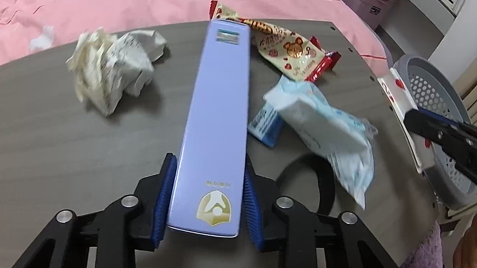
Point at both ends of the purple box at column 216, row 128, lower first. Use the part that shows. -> column 203, row 234 and column 227, row 20
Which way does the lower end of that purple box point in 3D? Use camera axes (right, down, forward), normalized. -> x=-0.04, y=0.87, z=-0.49
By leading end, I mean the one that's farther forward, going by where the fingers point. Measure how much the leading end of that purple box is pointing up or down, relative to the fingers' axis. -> 40 deg up.
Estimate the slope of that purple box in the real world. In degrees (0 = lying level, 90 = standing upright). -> 1 deg.
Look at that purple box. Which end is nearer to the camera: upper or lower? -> The lower end.
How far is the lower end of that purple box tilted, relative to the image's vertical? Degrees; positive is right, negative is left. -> -6
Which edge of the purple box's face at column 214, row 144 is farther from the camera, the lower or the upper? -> The upper edge.
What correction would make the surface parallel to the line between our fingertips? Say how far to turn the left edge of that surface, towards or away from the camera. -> Turn it 4 deg away from the camera.
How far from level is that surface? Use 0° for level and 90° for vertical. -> 1 deg.
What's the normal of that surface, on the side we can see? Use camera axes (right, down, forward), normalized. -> x=0.21, y=-0.47, z=-0.86
